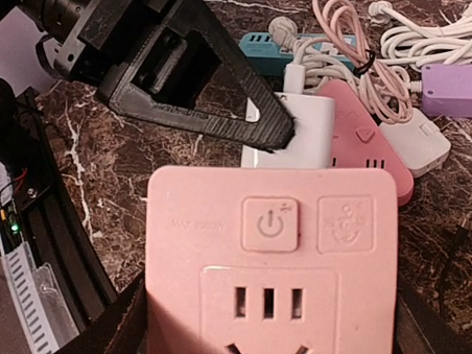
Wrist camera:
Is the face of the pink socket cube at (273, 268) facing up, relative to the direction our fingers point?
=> yes
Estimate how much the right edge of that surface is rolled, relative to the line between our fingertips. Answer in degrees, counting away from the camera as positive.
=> 0
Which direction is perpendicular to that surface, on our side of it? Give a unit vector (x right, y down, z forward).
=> (-0.10, -0.06, -0.99)
